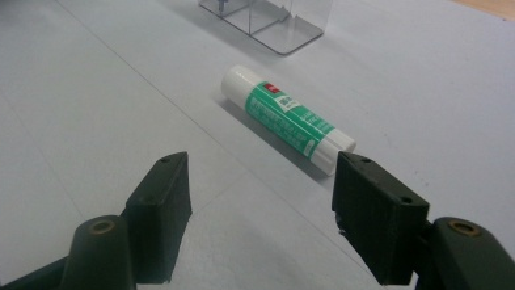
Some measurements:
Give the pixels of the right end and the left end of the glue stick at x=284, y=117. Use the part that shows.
x=344, y=160 and x=226, y=75
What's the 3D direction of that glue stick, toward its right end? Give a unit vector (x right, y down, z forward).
(0.71, 0.58, -0.39)
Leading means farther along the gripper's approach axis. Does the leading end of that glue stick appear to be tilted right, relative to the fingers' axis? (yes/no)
no
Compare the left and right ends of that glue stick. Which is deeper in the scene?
left
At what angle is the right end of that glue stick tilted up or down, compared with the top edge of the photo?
down by 36°
